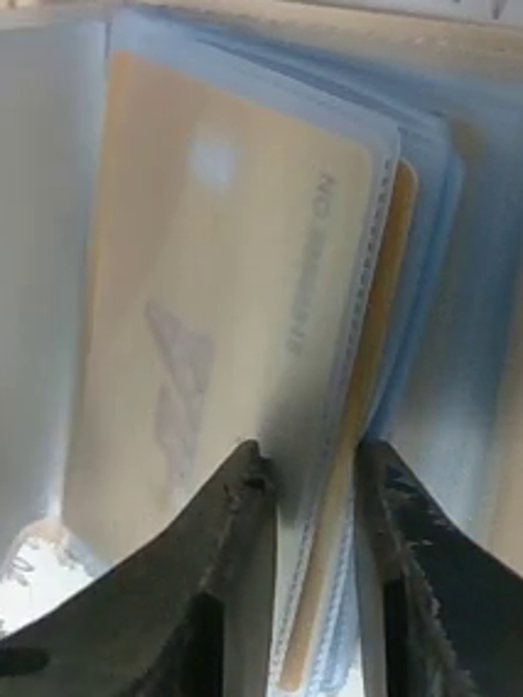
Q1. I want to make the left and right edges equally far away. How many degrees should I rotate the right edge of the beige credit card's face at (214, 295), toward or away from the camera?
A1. turn it 41° away from the camera

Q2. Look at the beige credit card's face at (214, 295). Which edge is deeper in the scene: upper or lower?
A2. the lower edge

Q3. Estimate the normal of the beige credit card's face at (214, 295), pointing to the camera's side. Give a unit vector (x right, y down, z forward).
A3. [-0.62, 0.17, -0.76]

